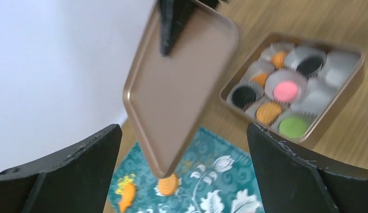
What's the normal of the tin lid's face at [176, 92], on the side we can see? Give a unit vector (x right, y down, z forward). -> (-0.81, -0.16, -0.57)
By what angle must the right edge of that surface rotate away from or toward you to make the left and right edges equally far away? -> Turn it 57° away from me
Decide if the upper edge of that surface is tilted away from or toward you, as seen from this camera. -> Away
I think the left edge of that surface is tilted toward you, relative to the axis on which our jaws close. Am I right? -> No
